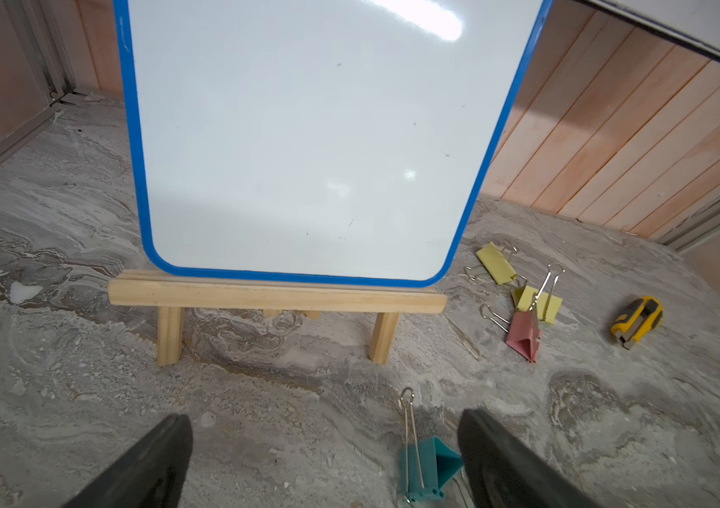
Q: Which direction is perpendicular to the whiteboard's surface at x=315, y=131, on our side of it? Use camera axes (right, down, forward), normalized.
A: x=0.28, y=0.44, z=-0.85
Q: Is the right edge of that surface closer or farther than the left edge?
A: farther
